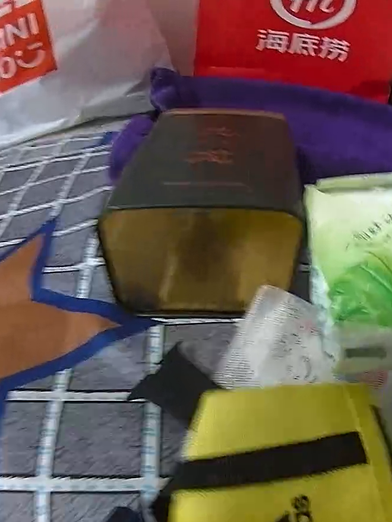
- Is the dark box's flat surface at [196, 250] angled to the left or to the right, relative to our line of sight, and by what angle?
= left by 7 degrees
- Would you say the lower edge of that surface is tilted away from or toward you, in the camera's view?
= away
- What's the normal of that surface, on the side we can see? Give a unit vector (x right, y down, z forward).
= [-0.09, 0.67, -0.73]
